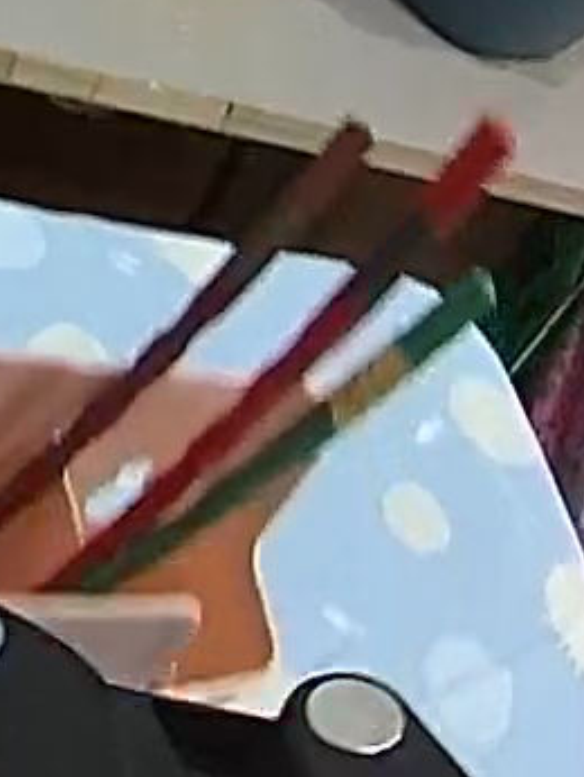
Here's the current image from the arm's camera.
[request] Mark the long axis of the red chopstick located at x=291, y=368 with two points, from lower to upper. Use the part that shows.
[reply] x=56, y=589 and x=503, y=126
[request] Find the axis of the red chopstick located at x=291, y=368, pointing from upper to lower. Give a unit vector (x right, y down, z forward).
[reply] (-0.65, 0.62, 0.43)
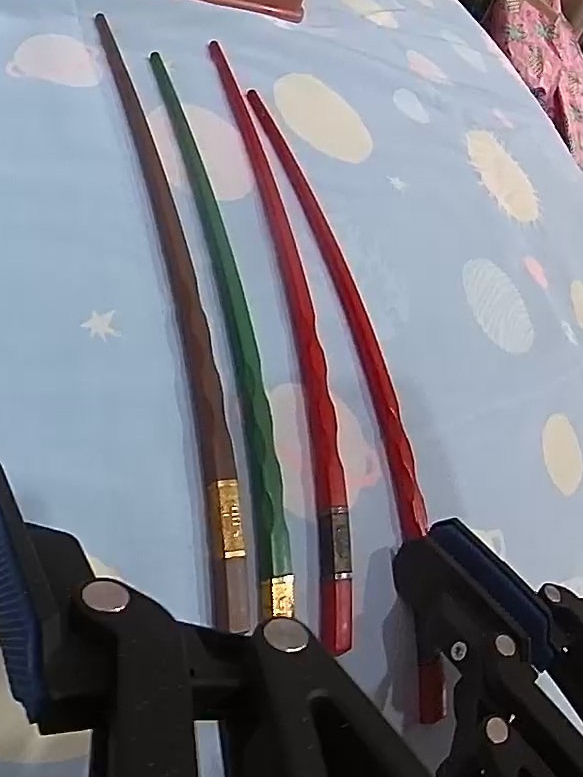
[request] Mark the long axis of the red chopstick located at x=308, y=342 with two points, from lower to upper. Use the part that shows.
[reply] x=334, y=656 and x=211, y=42
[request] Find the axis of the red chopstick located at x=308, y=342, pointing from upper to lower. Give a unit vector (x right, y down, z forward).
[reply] (0.17, 0.91, -0.37)
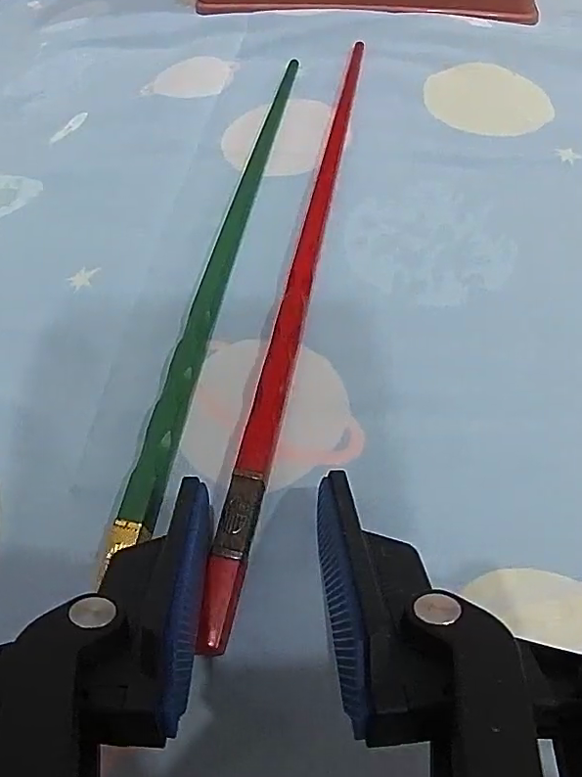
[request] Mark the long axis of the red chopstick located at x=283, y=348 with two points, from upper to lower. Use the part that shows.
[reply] x=359, y=41 and x=204, y=655
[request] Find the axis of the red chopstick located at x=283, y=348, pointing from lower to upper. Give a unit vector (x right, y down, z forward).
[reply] (0.20, -0.83, 0.52)
